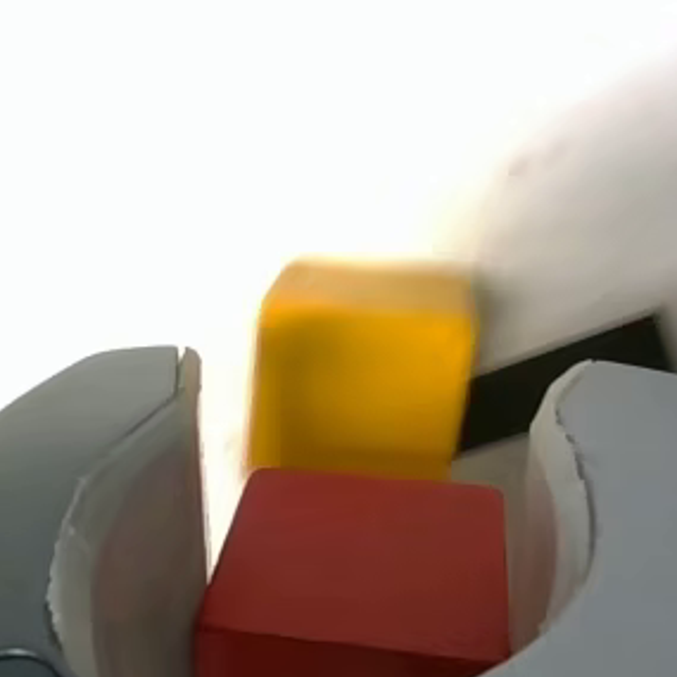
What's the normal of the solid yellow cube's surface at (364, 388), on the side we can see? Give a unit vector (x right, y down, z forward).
[-0.08, 0.26, -0.96]

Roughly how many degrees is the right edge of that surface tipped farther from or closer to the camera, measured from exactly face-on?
4 deg closer

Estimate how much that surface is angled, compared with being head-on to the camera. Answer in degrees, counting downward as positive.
18

